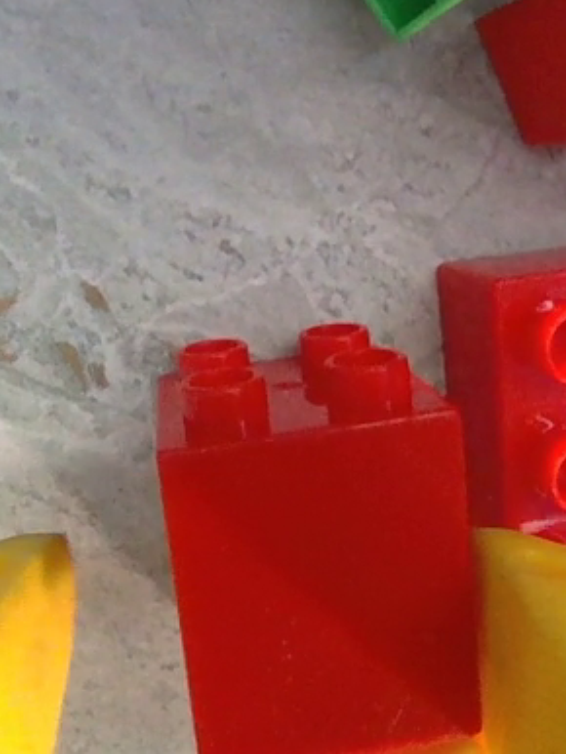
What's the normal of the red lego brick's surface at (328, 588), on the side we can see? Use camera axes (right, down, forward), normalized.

[0.09, 0.25, -0.96]

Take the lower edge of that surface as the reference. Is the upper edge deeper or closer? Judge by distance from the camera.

closer

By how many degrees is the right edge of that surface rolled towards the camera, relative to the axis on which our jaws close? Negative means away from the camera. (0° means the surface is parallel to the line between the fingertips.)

-4

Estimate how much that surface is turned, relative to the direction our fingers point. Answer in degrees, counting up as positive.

18

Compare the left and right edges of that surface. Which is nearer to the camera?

left

